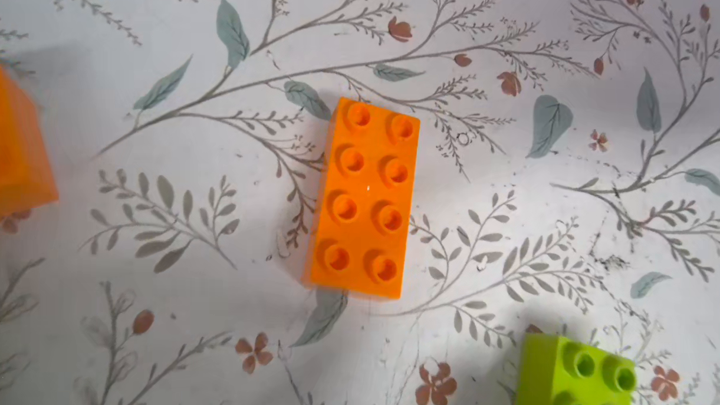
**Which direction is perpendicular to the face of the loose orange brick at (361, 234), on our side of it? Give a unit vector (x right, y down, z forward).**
(0.25, -0.24, -0.94)

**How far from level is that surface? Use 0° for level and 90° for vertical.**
2 degrees

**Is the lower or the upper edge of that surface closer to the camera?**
lower

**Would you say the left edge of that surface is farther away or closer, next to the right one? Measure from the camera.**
closer

